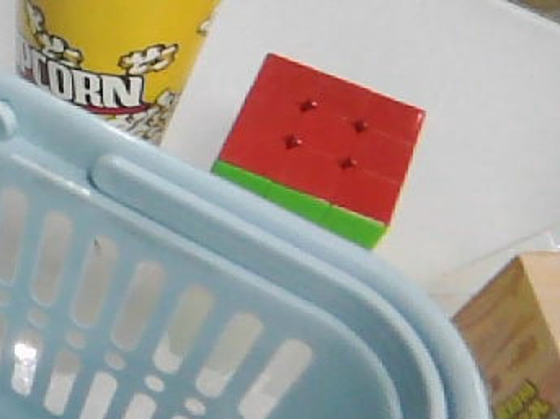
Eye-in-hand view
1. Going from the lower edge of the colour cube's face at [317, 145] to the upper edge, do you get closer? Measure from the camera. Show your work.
Normal (right, down, forward): (0.32, -0.61, -0.73)
Result: No
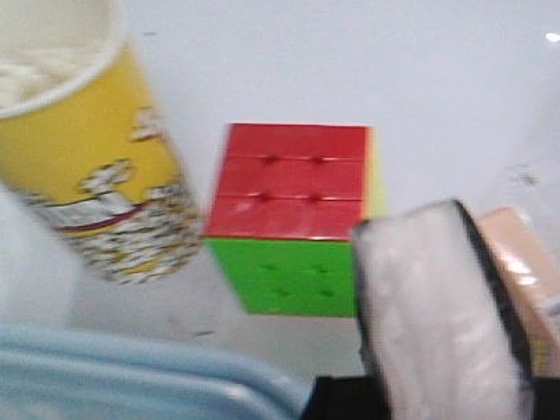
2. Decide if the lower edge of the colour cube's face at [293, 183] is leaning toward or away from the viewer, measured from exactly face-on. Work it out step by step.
Normal (right, down, forward): (-0.18, -0.58, -0.79)
Result: Toward
